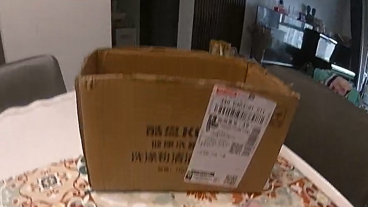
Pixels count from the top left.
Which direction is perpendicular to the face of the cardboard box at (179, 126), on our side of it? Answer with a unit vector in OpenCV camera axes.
[0.16, 0.41, -0.90]

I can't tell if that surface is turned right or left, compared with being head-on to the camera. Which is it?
Right

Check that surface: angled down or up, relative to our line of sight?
Down

